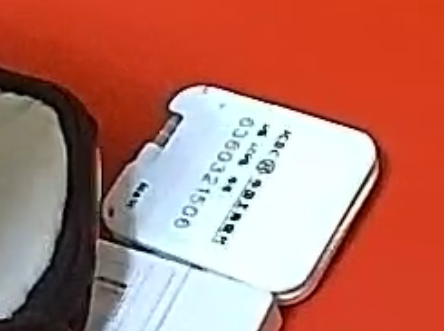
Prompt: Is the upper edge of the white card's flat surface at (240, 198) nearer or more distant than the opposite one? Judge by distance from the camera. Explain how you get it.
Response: Normal (right, down, forward): [-0.23, -0.58, -0.78]
Result: more distant

